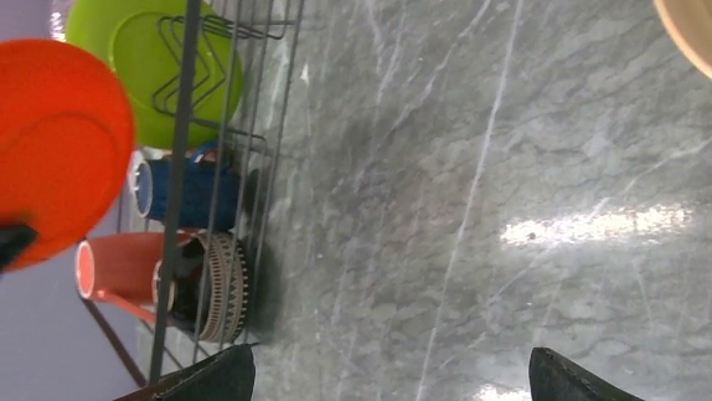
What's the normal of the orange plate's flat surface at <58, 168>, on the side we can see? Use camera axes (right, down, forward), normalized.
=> x=0.75, y=0.52, z=-0.40
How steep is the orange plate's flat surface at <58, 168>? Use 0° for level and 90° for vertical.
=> 68°
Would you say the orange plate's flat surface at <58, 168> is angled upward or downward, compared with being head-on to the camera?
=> Downward
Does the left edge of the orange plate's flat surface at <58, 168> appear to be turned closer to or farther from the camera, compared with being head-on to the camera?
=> Closer to the camera
